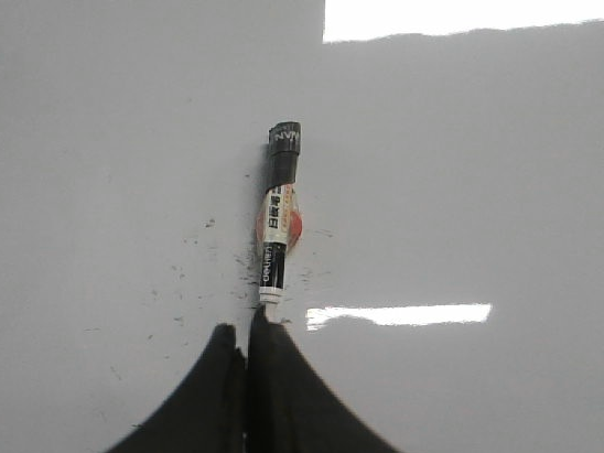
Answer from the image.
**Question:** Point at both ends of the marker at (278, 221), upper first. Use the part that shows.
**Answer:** (287, 122) and (268, 320)

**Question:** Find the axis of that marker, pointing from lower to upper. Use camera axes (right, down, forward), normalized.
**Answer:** (0.09, -0.98, 0.16)

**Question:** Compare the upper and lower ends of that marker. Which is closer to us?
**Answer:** lower

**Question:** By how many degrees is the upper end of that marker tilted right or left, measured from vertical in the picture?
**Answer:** right by 5°

